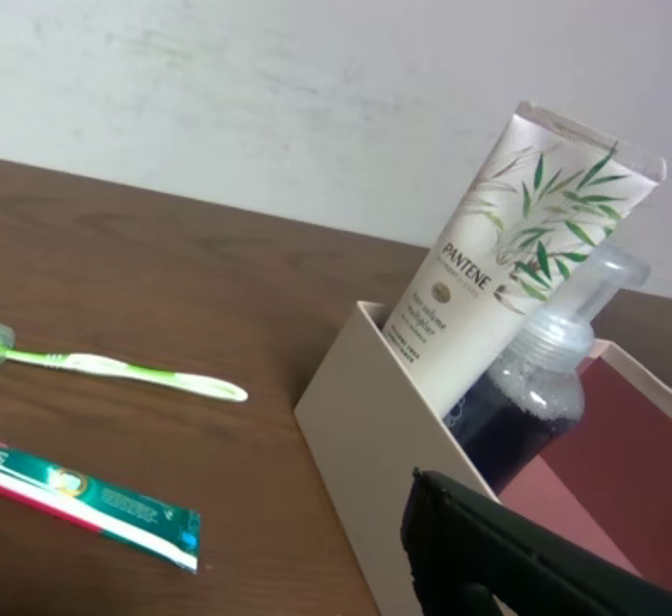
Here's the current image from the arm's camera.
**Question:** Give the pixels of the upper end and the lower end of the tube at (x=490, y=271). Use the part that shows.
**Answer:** (x=596, y=125) and (x=401, y=393)

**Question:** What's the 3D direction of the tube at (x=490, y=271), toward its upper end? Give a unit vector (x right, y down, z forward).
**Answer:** [0.46, -0.82, -0.35]

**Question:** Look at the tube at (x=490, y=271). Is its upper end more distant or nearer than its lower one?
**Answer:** nearer

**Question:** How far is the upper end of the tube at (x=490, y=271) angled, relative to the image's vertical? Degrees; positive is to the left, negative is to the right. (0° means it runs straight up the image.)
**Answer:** -36

